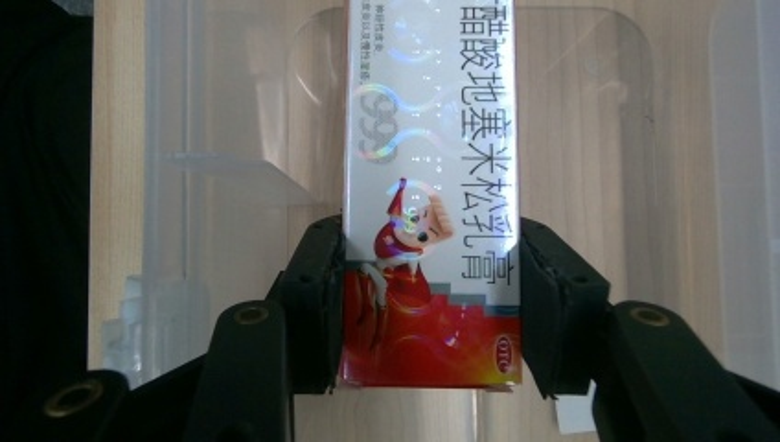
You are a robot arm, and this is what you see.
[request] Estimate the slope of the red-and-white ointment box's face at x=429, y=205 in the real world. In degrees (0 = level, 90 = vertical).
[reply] 5°
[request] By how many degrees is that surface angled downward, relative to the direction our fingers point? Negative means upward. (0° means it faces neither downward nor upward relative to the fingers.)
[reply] -23
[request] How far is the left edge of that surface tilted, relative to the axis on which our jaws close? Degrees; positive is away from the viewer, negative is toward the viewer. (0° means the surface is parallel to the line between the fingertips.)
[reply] 2
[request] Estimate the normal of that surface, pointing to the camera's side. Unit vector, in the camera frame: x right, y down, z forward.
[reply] [-0.03, -0.10, -0.99]
